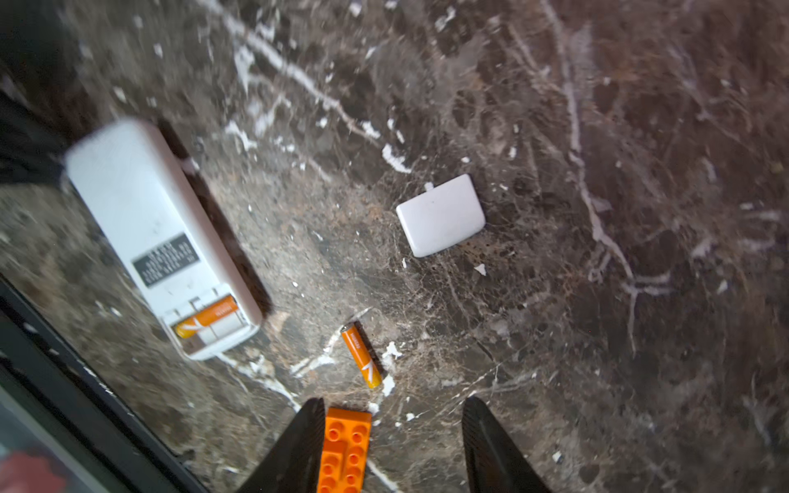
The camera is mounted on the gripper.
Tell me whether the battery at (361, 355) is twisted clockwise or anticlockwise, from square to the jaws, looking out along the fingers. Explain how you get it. Ends: upper (346, 325); lower (377, 386)
Axis, lower to upper (right, down, forward): [-0.44, -0.89, -0.11]
Fingers: [-0.02, -0.42, 0.91]
Result: Anticlockwise.
